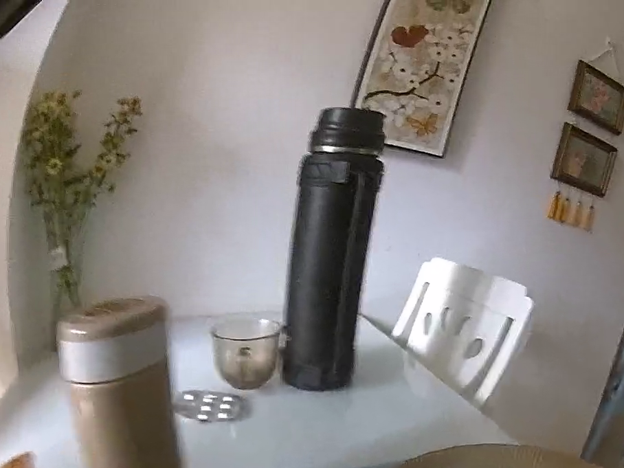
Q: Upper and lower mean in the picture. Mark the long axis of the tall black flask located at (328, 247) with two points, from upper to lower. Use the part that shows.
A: (353, 106) and (317, 391)
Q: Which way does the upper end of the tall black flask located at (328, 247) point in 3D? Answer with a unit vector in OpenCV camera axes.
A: (0.08, -1.00, -0.01)
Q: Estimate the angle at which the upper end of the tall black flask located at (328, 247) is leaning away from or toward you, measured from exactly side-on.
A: 3 degrees toward
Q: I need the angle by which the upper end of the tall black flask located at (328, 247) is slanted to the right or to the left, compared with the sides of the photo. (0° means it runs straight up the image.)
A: 7 degrees right
